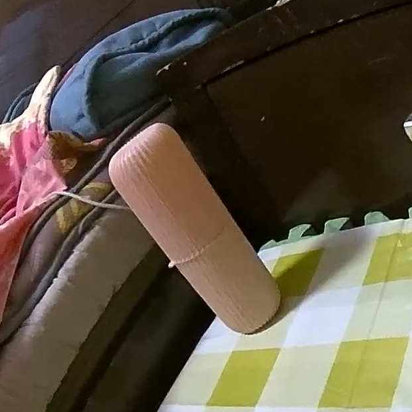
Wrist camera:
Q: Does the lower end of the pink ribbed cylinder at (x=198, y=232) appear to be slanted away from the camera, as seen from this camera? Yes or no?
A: yes
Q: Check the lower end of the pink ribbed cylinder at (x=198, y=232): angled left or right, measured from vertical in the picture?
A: right
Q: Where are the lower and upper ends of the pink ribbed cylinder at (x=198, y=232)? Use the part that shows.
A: (x=267, y=326) and (x=133, y=137)
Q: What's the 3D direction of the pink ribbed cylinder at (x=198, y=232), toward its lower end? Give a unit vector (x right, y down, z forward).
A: x=0.55, y=0.77, z=0.32
